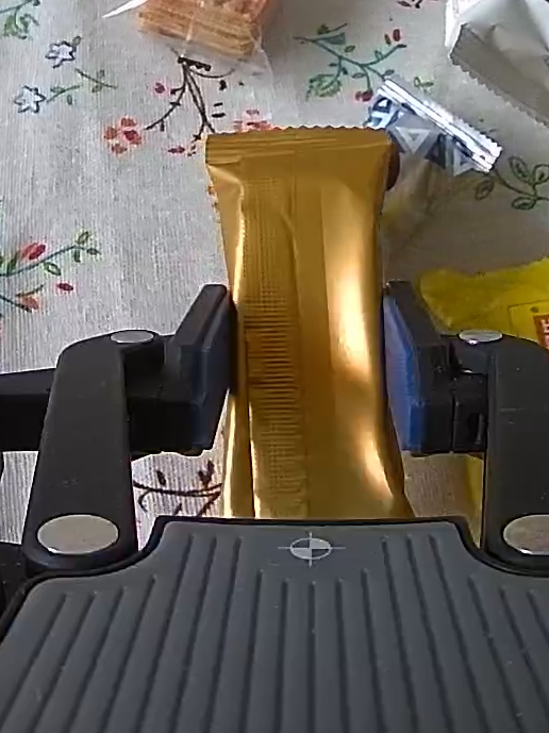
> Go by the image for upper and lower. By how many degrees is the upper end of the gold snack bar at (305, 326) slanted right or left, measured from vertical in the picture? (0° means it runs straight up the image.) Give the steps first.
Ends: upper (292, 128); lower (319, 524)
Result: left by 4°
